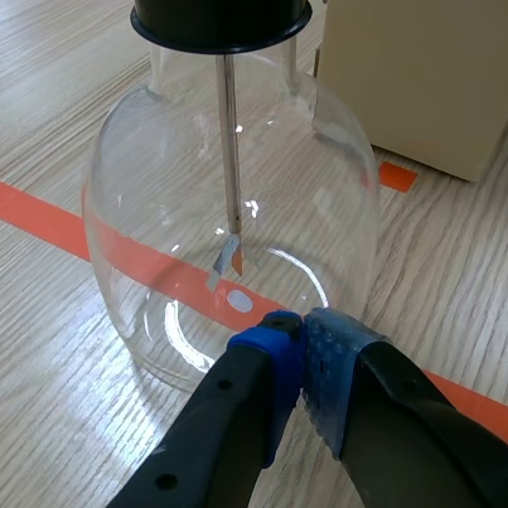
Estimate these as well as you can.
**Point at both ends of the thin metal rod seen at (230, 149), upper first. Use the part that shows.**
(224, 55) and (235, 235)

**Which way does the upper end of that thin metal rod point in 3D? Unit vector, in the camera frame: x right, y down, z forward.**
(-0.03, -0.88, -0.48)

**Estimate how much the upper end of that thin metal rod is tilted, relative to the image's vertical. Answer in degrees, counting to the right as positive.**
-3

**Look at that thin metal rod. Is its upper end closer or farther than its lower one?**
Closer

